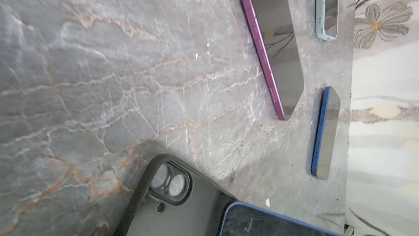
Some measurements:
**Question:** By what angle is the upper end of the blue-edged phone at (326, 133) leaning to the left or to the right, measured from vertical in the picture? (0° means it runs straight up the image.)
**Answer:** to the right by 9 deg

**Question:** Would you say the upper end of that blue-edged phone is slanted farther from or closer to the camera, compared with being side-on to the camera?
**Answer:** farther from the camera

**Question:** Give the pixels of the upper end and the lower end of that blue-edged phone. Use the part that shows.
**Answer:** (333, 86) and (319, 178)

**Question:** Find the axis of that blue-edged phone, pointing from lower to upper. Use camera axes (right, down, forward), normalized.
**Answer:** (0.20, -0.96, 0.20)

